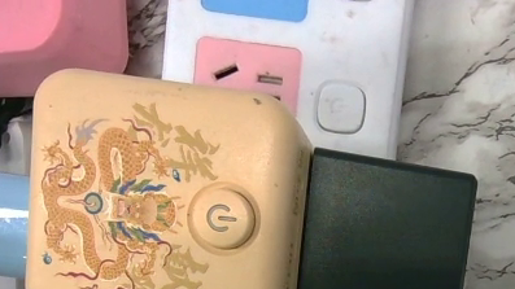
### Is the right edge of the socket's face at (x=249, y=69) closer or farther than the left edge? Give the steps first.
Normal (right, down, forward): (-0.23, -0.17, -0.96)
Result: closer

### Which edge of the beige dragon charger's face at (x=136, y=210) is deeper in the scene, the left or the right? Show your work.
Normal (right, down, forward): (-0.21, -0.21, -0.95)
Result: left

